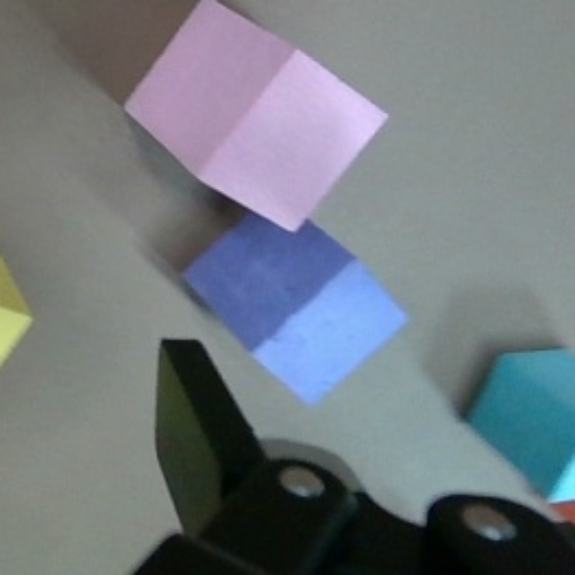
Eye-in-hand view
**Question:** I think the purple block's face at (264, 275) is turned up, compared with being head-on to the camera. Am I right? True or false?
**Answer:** True.

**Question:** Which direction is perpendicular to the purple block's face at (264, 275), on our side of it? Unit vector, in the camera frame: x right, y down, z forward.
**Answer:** x=-0.40, y=-0.43, z=-0.81

